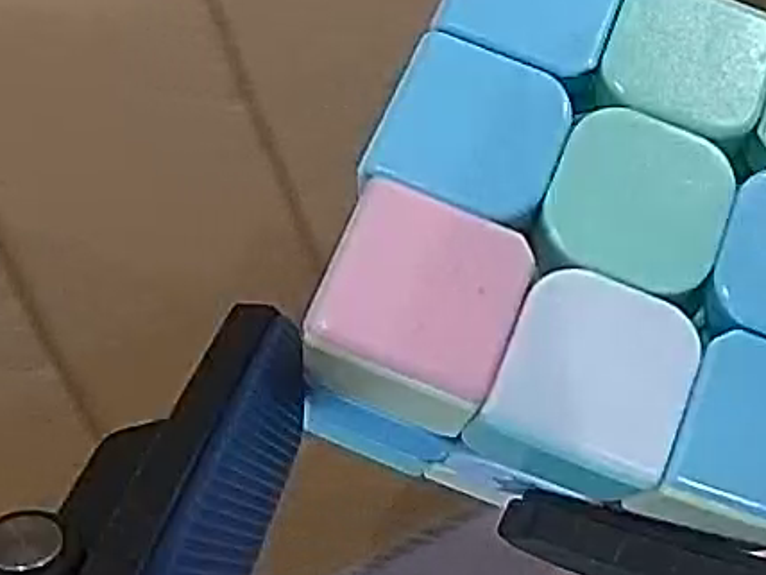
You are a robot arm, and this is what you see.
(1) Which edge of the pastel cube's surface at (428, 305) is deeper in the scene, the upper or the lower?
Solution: Upper
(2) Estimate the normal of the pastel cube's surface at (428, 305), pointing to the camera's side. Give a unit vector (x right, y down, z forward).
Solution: x=0.09, y=-0.39, z=-0.92
